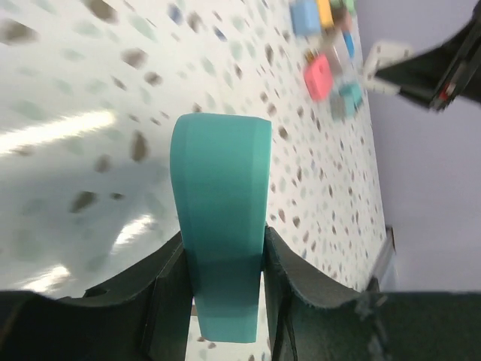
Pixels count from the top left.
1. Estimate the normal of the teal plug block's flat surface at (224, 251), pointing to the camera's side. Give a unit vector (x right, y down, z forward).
x=-0.05, y=0.59, z=-0.81
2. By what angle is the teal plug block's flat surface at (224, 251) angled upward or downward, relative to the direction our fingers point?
12° up.
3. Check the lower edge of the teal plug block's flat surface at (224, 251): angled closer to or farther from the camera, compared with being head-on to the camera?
Farther.
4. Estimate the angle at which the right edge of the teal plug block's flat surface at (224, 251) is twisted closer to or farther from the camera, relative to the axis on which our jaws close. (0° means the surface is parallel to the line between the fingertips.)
3° closer.
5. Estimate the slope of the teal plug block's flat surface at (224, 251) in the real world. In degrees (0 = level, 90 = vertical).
62°.
